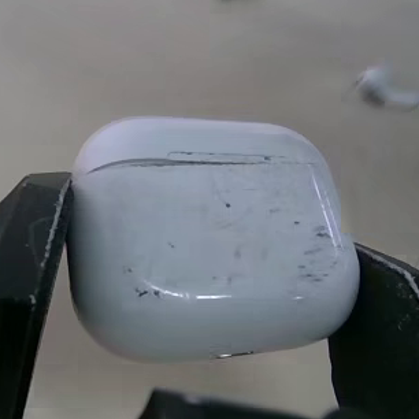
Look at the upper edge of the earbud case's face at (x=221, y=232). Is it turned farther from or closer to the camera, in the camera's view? farther
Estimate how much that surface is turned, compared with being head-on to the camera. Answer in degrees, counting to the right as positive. 15
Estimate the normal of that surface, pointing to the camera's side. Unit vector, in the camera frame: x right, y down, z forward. (0.22, -0.50, -0.84)
